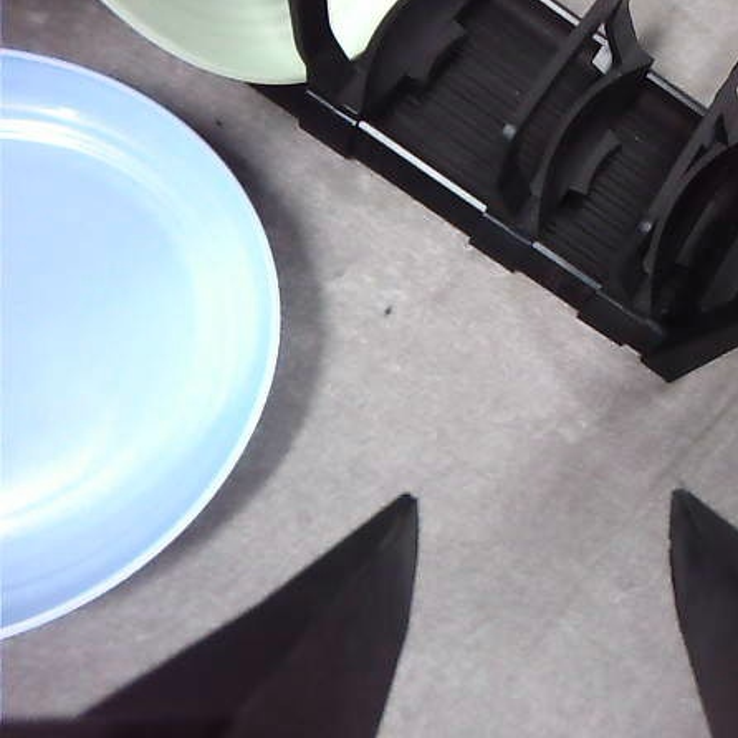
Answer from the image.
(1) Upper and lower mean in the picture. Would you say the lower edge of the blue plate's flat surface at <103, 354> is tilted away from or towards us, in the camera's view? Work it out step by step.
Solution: Normal (right, down, forward): x=0.05, y=-0.19, z=-0.98
Result: towards us
